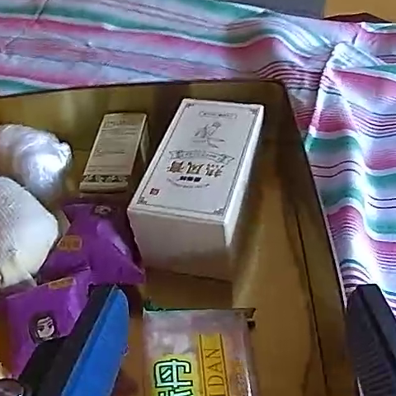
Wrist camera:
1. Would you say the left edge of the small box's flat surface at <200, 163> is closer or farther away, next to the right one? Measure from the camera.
Farther away
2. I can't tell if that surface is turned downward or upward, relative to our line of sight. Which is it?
Up
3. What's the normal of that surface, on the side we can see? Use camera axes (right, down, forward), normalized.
x=-0.10, y=-0.68, z=-0.72
